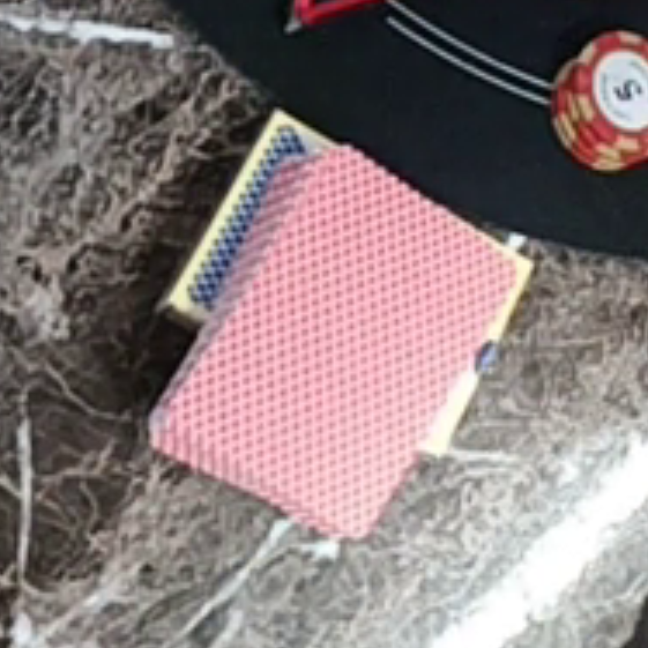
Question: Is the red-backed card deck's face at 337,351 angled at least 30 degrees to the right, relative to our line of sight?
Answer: No.

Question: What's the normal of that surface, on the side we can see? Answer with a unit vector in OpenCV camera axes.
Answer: x=0.24, y=-0.06, z=-0.97

